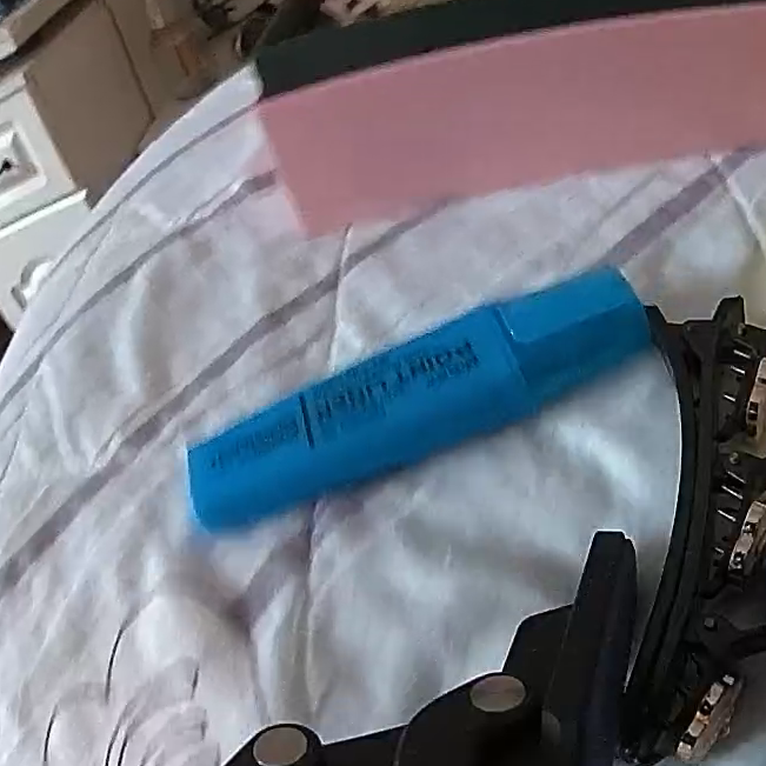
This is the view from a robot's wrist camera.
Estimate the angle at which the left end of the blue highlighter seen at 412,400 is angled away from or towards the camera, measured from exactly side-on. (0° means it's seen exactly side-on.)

5 deg away from the camera.

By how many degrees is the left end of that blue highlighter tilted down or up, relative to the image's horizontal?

23 deg down.

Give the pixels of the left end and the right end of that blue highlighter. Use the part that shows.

187,501 and 642,304

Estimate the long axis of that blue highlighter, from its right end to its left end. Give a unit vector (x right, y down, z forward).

x=-0.92, y=0.39, z=0.11

